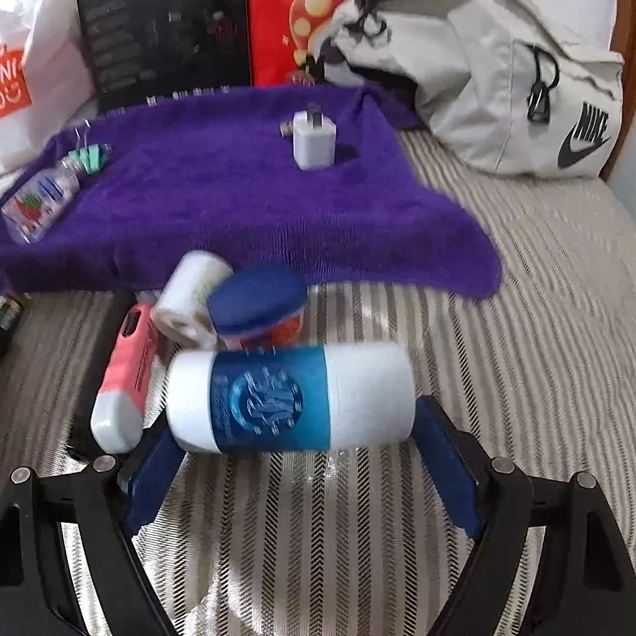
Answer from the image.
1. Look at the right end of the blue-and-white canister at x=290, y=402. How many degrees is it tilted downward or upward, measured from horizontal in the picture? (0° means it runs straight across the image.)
2 degrees upward.
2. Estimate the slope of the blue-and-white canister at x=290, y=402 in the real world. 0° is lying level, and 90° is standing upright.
0 degrees.
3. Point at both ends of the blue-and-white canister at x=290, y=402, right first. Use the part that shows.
x=415, y=392 and x=165, y=402
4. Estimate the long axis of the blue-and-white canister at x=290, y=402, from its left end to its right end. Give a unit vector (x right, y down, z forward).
(1.00, -0.04, 0.06)
